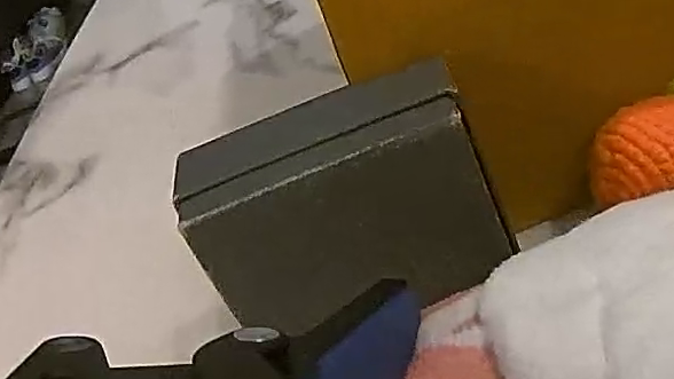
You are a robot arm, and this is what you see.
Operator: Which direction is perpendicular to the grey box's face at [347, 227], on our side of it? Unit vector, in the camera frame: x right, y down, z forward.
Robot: (0.05, 0.51, -0.86)
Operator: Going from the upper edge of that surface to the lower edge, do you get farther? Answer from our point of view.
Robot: Yes.
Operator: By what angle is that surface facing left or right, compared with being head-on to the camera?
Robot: 4 deg right.
